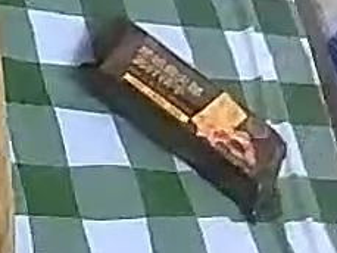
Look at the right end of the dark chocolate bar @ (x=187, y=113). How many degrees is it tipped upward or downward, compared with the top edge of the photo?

39 deg downward.

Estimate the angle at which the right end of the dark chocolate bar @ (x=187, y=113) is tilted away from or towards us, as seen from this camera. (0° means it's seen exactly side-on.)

5 deg away from us.

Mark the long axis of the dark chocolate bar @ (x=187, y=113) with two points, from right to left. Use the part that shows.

(x=277, y=188) and (x=94, y=40)

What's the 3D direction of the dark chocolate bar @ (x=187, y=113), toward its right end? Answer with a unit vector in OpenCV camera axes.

[0.80, 0.60, 0.08]

